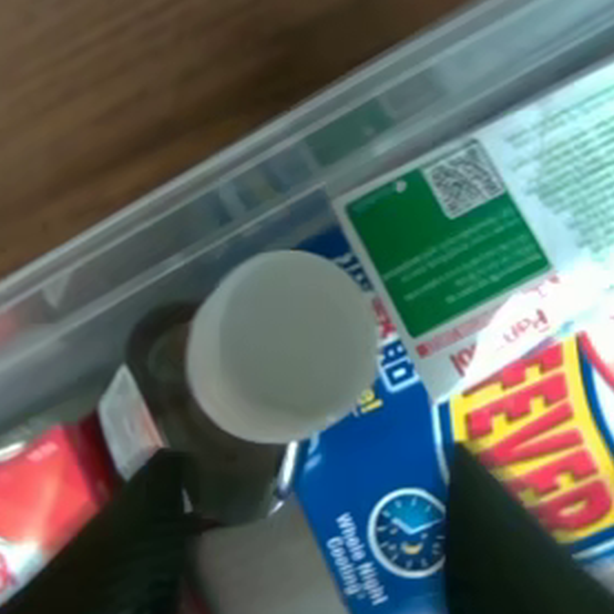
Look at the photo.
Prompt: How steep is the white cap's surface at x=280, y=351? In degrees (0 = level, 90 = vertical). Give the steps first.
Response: Normal (right, down, forward): [0.00, -0.03, -1.00]
Up: [-0.16, -0.01, -0.99]
Result: 9°

